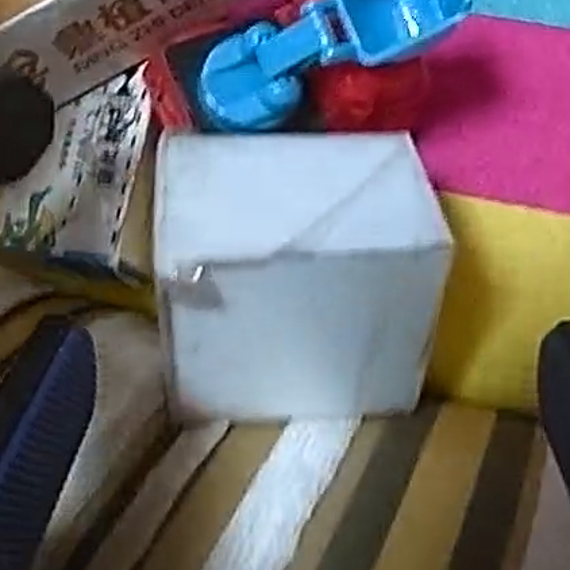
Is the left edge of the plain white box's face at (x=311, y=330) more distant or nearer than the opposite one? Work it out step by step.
Normal (right, down, forward): x=0.12, y=0.69, z=-0.72
Result: Nearer
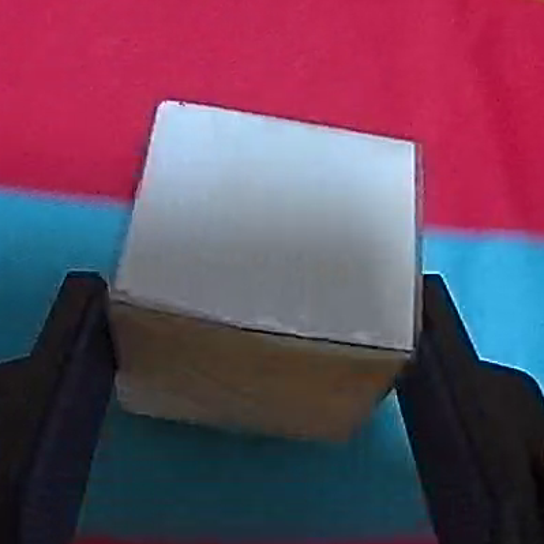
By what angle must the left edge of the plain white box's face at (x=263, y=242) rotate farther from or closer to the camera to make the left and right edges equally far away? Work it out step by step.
Normal (right, down, forward): x=0.10, y=-0.36, z=-0.93
Result: Turn it farther from the camera by 6 degrees
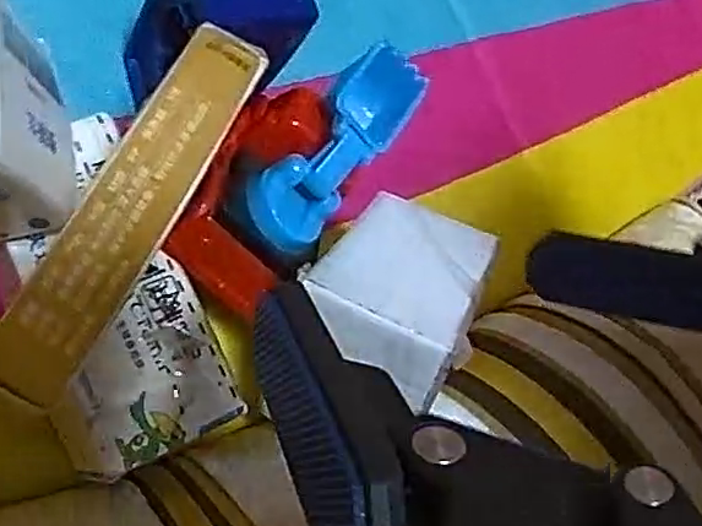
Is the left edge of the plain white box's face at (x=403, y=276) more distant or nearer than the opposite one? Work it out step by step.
Normal (right, down, forward): x=0.24, y=-0.75, z=-0.62
Result: Nearer
